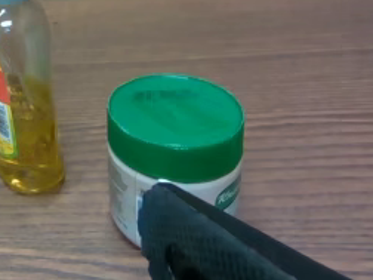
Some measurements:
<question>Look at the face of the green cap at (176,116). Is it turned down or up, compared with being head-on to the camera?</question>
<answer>Up</answer>
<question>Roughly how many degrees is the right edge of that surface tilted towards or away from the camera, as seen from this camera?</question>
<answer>Away by 6 deg</answer>
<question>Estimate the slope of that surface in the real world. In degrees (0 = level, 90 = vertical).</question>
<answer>3 deg</answer>
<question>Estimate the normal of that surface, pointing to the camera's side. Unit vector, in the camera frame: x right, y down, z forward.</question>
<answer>(0.08, -0.74, -0.67)</answer>
